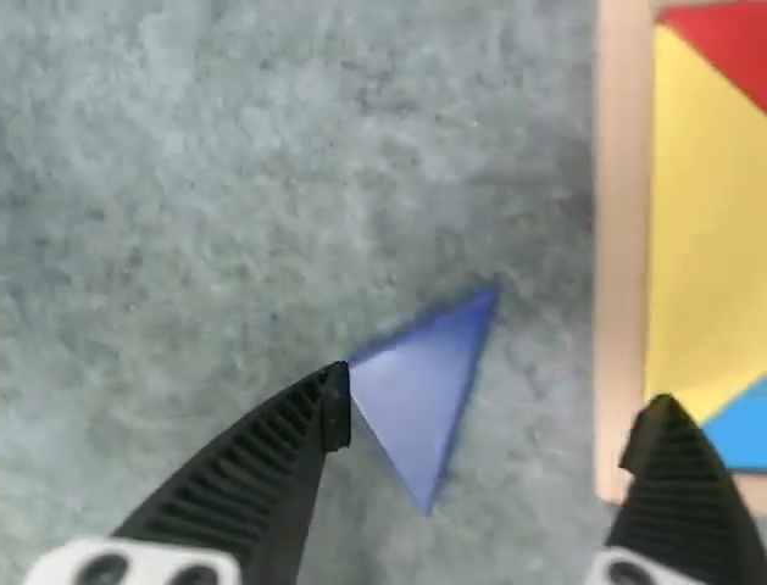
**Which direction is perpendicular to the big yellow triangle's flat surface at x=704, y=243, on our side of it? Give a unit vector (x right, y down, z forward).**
[-0.25, 0.25, -0.94]

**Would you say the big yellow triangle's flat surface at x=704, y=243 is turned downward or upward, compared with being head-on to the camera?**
down

